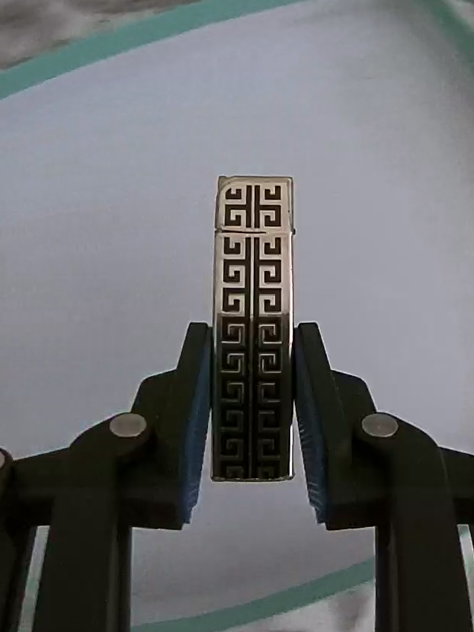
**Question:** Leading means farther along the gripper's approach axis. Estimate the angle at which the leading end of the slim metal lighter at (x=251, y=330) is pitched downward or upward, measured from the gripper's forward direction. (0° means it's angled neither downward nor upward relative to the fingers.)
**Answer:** Upward by 58 deg.

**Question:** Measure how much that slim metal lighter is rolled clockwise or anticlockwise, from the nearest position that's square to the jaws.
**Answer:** Clockwise by 1 deg.

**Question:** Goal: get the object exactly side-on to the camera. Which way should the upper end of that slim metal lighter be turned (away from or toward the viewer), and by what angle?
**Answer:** Turn it toward the viewer by 3 deg.

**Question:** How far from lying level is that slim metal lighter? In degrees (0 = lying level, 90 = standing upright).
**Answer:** 5 deg.

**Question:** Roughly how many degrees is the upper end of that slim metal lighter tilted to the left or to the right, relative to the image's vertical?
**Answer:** To the right by 1 deg.

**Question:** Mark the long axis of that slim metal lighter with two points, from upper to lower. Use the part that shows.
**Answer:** (x=254, y=176) and (x=247, y=483)

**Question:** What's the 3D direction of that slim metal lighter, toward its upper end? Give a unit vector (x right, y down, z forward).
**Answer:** [0.03, -1.00, 0.08]

